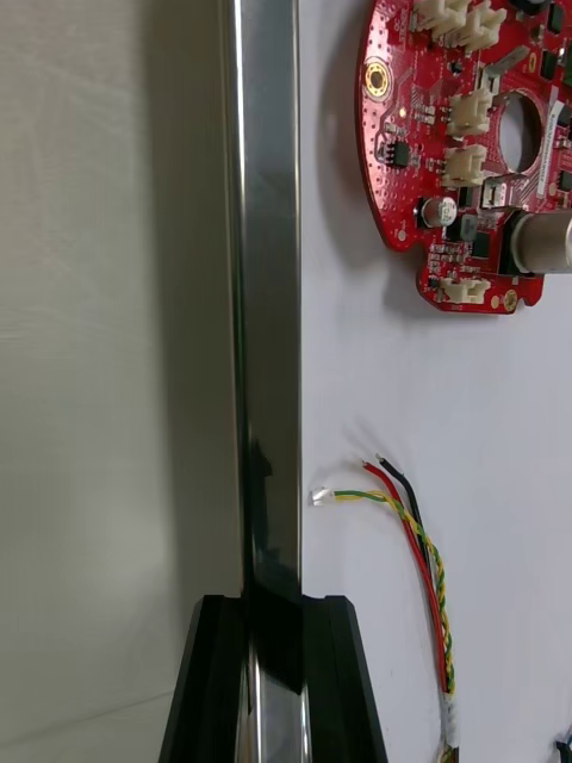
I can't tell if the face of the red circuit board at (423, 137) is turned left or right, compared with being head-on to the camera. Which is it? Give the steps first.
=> Normal (right, down, forward): x=0.42, y=0.19, z=-0.89
Result: Right
